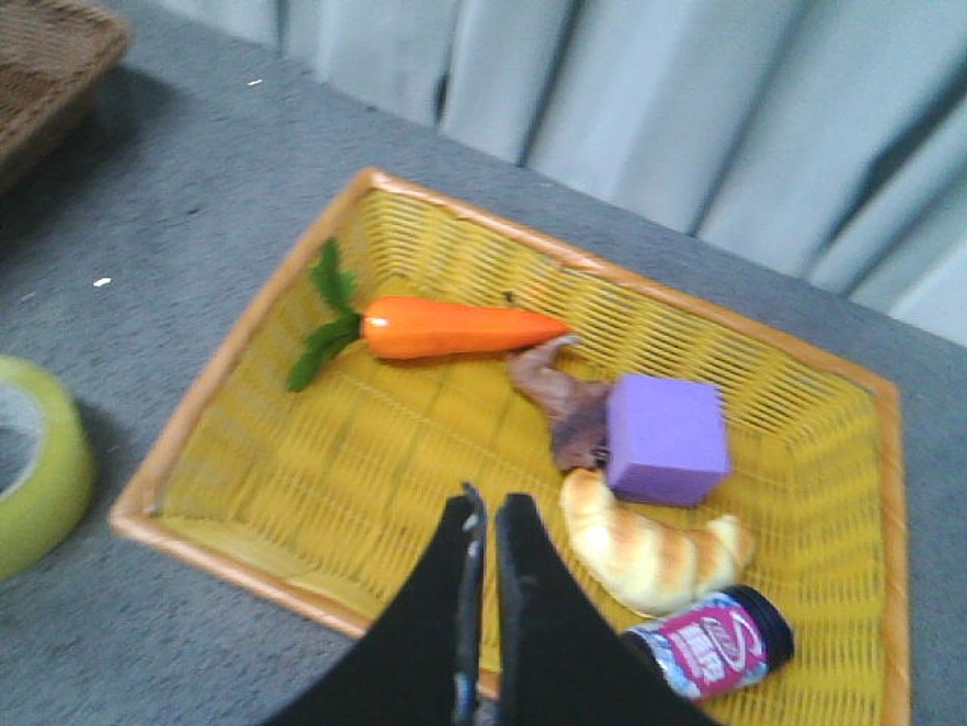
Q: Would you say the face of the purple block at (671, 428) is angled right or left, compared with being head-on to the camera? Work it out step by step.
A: Normal (right, down, forward): x=0.13, y=-0.52, z=-0.84
Result: Right.
